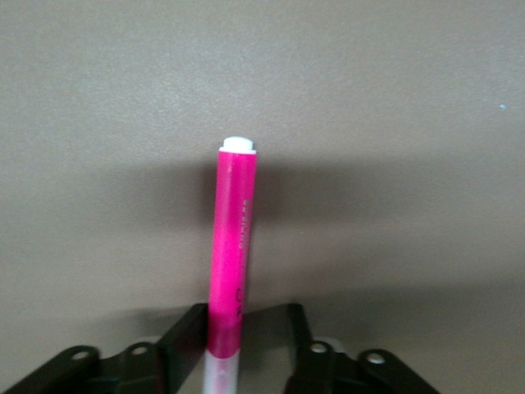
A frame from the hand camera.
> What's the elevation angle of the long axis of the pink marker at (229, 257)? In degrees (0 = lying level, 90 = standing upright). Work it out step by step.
Ends: upper (237, 137); lower (219, 393)
Axis, lower to upper (right, down, forward): x=0.09, y=-0.97, z=-0.22
Up: x=0.04, y=0.24, z=-0.97
Result: 1°
